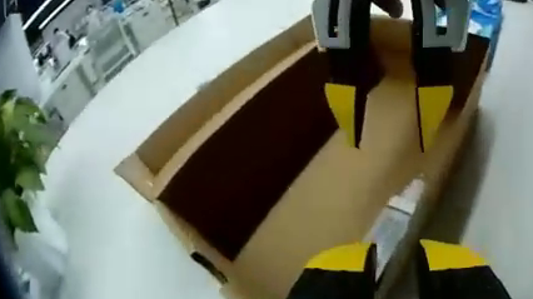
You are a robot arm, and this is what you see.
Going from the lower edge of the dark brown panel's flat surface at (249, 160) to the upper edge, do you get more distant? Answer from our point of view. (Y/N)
N
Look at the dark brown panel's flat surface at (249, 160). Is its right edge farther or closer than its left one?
Farther.
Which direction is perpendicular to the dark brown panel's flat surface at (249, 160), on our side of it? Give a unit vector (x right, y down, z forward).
[0.62, 0.24, -0.74]
